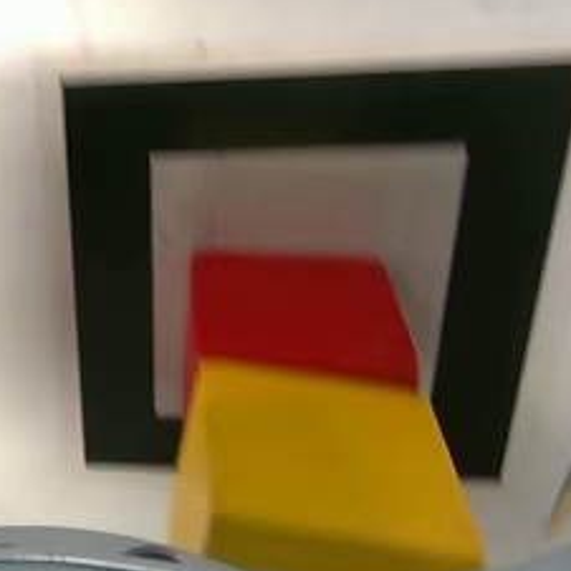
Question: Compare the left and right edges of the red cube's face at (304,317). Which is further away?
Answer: Right

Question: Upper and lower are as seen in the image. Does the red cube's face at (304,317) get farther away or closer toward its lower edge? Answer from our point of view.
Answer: Closer

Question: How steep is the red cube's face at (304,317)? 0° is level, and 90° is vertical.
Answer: 89 degrees

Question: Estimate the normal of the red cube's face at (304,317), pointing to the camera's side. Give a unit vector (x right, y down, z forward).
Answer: [0.12, -0.83, -0.55]

